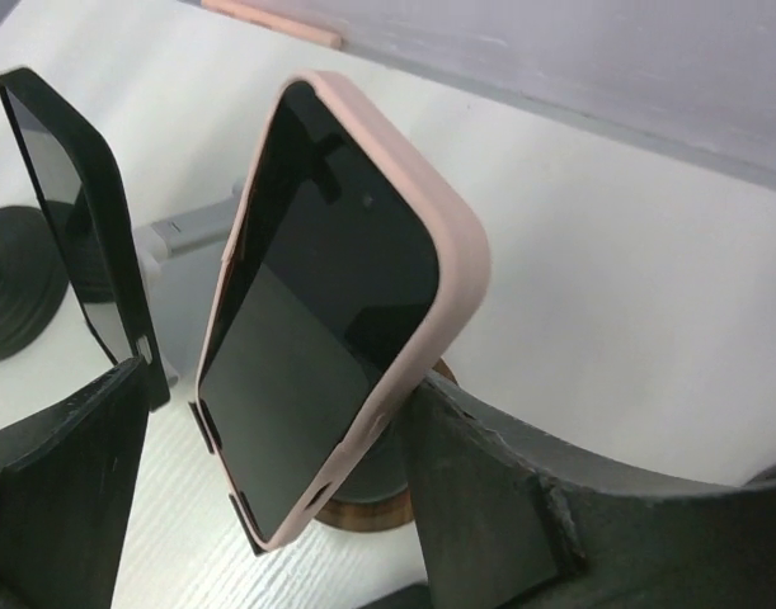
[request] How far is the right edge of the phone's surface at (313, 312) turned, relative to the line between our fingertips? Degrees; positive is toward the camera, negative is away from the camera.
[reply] 58
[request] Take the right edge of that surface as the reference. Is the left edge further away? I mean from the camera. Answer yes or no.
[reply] Yes.
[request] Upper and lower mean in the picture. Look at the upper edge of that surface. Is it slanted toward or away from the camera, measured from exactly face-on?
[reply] Toward.
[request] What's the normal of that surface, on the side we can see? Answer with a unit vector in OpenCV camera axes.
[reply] (-0.73, 0.23, -0.64)
